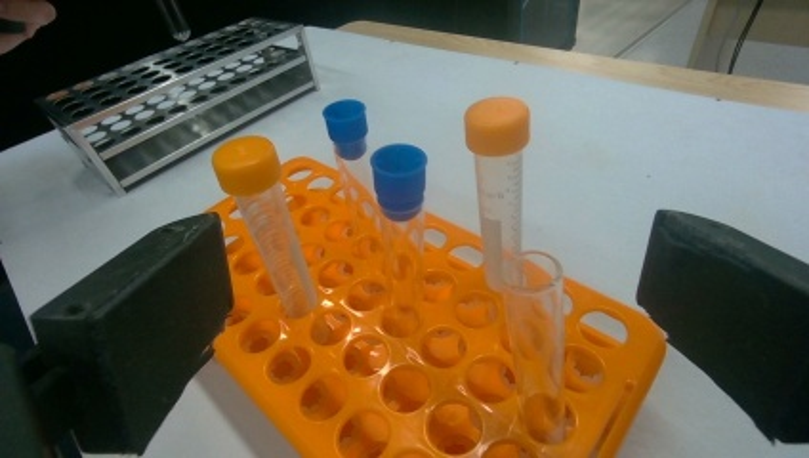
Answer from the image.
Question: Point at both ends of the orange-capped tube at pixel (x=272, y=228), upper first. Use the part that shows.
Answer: (x=237, y=138) and (x=306, y=314)

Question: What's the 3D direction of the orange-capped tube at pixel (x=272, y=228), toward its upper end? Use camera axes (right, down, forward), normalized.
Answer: [-0.05, -0.70, -0.71]

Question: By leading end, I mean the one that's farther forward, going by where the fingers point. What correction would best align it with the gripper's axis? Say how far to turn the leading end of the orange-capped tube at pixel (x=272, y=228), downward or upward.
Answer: turn it upward by 62 degrees

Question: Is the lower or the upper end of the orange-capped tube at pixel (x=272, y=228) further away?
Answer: the lower end

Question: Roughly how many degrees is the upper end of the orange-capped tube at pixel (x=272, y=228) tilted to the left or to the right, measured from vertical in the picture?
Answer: to the left by 22 degrees

